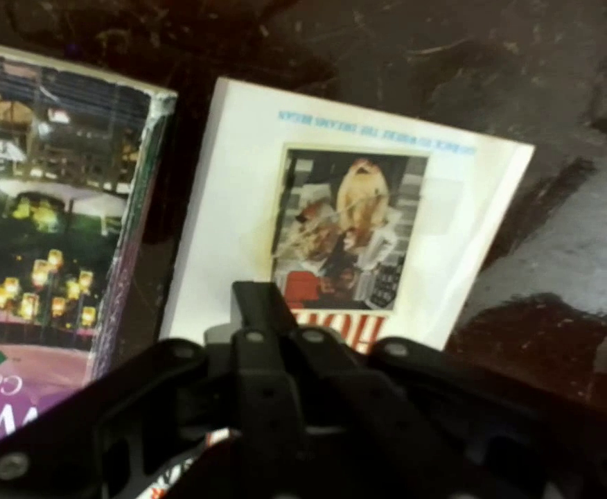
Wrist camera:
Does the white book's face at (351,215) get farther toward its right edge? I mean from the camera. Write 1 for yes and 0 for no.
1

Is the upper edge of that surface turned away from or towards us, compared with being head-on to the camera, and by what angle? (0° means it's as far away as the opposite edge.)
Towards us by 19°.

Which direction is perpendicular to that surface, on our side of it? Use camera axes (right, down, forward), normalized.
(0.36, 0.35, -0.86)

